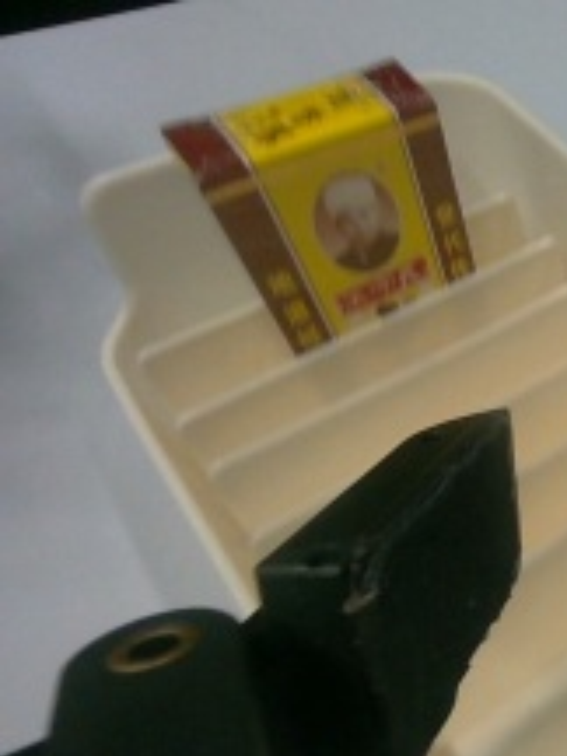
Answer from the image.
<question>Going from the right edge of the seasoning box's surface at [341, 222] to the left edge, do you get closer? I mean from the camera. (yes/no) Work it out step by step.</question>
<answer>Normal (right, down, forward): x=0.35, y=0.61, z=-0.71
Result: yes</answer>
